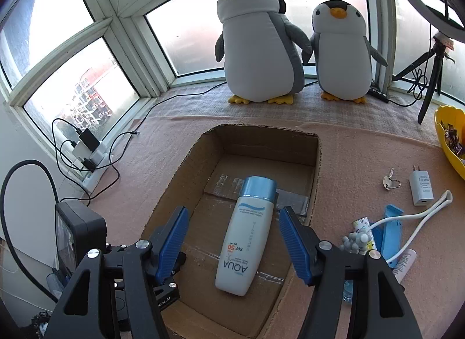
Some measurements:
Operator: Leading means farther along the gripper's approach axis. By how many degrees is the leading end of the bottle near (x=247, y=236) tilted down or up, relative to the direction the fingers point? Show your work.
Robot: Ends: upper (x=263, y=176); lower (x=229, y=293)
Axis, lower to upper (right, down, forward): x=0.29, y=-0.86, z=0.42
Fingers: x=0.00, y=-0.29, z=0.96
Result: up by 47°
